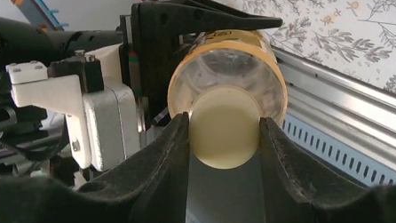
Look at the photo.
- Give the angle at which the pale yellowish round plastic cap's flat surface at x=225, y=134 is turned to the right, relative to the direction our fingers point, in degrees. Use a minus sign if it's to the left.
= 5
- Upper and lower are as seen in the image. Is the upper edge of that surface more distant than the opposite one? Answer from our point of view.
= No.
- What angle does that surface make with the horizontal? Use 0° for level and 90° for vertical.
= 52°.
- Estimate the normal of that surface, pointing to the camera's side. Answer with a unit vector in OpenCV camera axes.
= x=-0.02, y=0.35, z=-0.94
